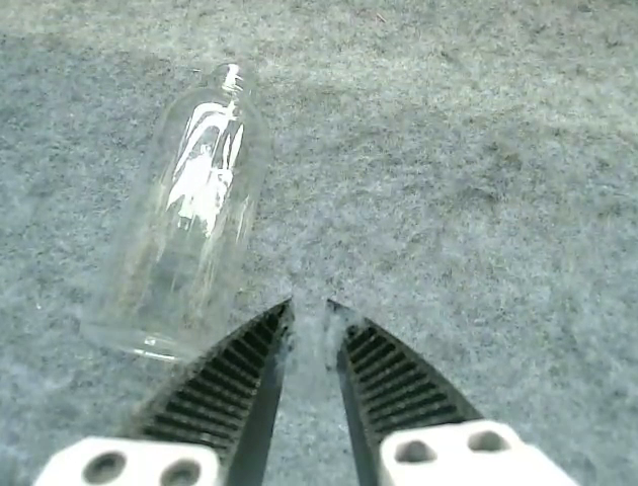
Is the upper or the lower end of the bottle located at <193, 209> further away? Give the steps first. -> Ends: upper <238, 63>; lower <148, 356>
Axis, lower to upper (right, down, forward): (0.16, -0.91, 0.39)
Result: Upper.
